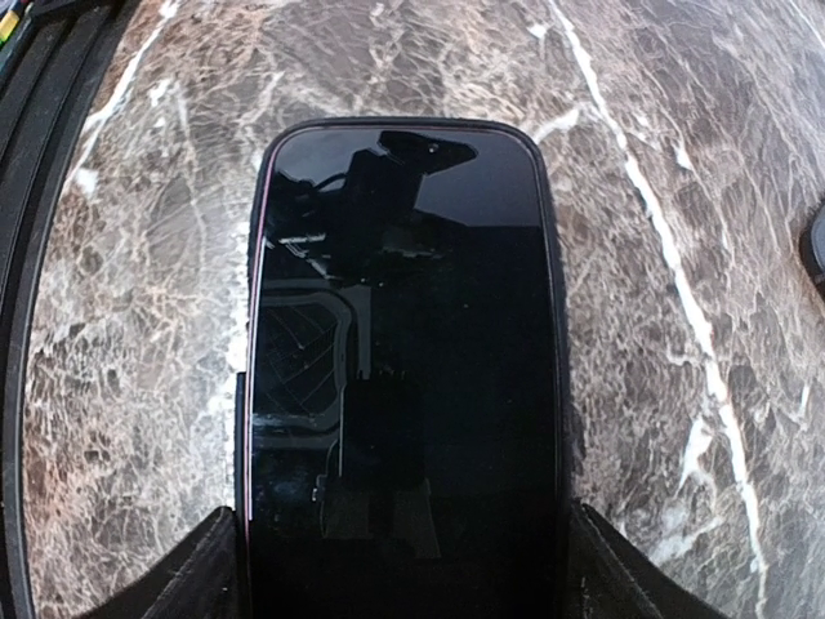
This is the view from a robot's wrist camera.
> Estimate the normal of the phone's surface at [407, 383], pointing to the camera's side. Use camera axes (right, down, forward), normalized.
x=0.08, y=-0.26, z=-0.96
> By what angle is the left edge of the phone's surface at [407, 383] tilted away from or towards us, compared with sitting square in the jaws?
3° towards
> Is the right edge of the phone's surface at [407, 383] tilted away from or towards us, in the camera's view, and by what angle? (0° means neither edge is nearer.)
4° away
